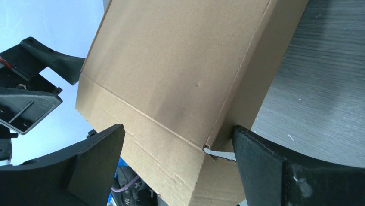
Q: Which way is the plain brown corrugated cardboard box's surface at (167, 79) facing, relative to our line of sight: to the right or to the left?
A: to the left
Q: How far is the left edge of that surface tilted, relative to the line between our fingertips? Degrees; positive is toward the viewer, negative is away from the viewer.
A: -39
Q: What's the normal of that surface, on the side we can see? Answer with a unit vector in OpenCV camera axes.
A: x=-0.62, y=-0.17, z=-0.77
